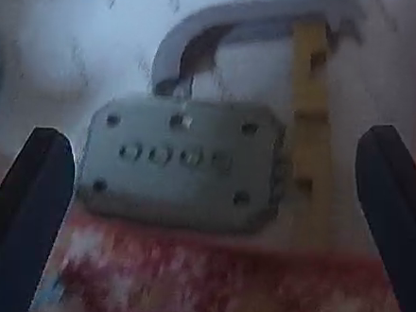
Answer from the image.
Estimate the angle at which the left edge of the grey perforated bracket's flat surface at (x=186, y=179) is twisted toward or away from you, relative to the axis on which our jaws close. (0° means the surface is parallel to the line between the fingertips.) 10° away
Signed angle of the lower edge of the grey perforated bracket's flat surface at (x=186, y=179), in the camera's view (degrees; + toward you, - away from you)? 18
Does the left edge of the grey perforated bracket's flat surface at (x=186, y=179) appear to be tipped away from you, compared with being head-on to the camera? yes
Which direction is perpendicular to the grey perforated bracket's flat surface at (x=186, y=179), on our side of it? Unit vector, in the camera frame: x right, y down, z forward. (-0.18, -0.34, -0.92)
